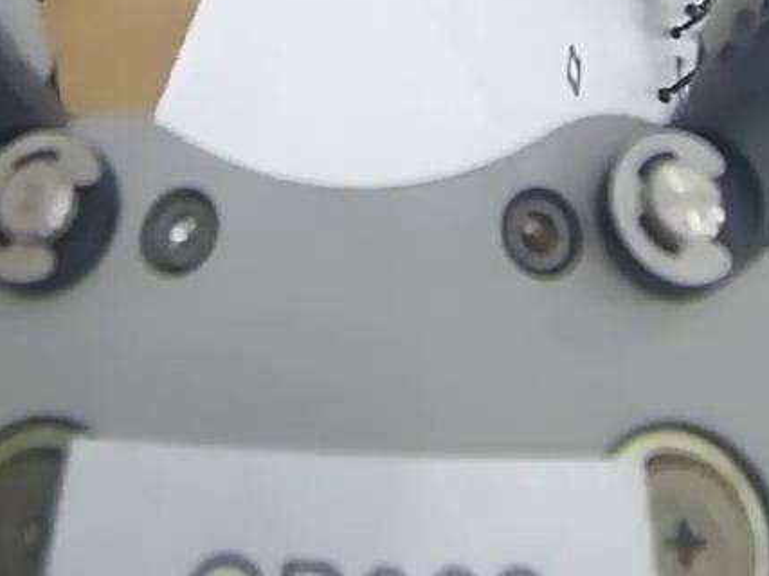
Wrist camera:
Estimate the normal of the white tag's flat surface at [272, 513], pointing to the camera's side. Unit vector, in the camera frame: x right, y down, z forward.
[-0.01, -0.24, -0.97]

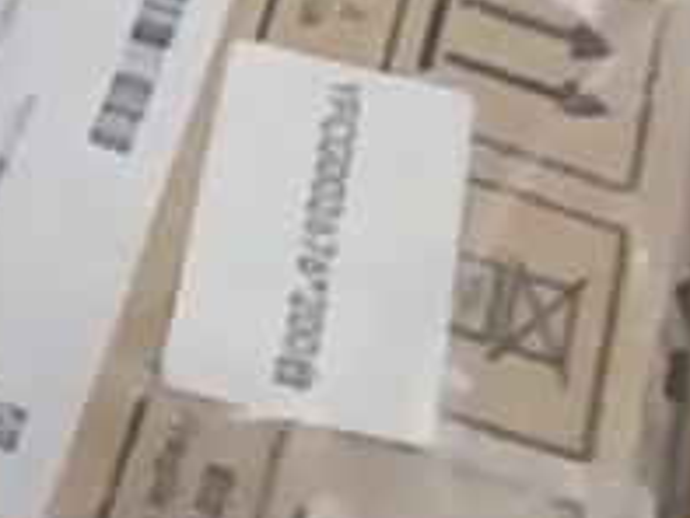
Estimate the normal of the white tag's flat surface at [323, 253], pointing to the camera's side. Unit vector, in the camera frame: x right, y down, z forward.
[0.28, -0.56, -0.78]

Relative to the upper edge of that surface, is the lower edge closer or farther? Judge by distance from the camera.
Closer

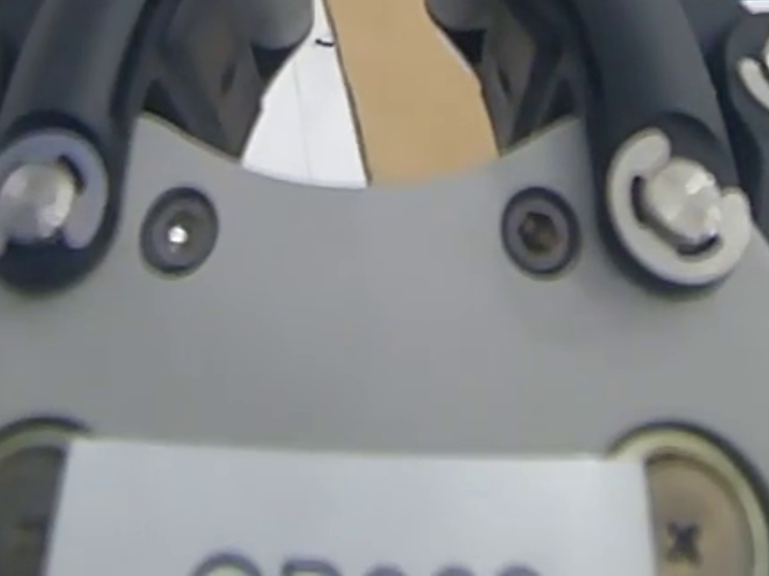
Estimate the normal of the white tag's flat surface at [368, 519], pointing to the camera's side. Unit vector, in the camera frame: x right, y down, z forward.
[0.03, -0.43, -0.90]

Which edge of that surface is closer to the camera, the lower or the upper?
The lower edge

